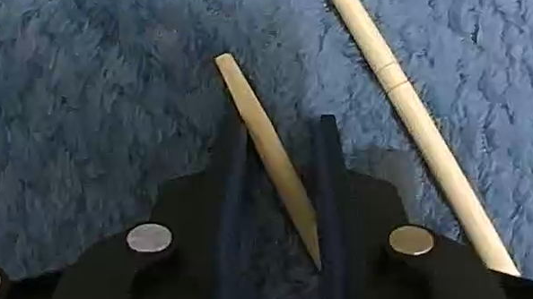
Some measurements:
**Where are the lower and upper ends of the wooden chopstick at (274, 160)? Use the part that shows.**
(327, 265) and (223, 53)

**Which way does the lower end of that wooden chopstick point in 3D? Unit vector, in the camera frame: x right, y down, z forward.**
x=0.42, y=0.89, z=-0.18

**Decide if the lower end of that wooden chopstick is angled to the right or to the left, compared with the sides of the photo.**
Right

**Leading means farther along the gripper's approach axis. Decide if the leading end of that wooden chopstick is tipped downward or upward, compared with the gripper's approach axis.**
Up

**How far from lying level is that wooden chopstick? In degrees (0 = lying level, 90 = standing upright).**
3 degrees

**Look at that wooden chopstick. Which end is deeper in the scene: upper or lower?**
The upper end

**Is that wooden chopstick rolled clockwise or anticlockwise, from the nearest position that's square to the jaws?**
Anticlockwise

